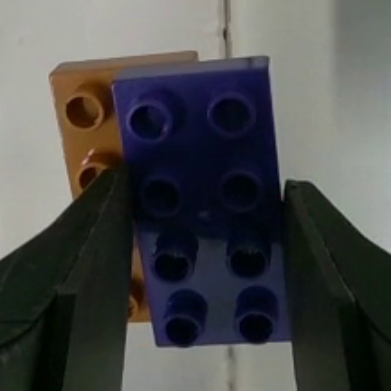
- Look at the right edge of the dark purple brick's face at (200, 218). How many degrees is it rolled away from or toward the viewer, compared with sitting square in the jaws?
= 6° toward
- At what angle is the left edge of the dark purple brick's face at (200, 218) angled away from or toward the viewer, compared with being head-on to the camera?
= 8° away
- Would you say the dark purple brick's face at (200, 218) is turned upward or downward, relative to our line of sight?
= down
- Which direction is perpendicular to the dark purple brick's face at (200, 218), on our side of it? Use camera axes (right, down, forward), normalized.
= x=-0.13, y=0.40, z=-0.91
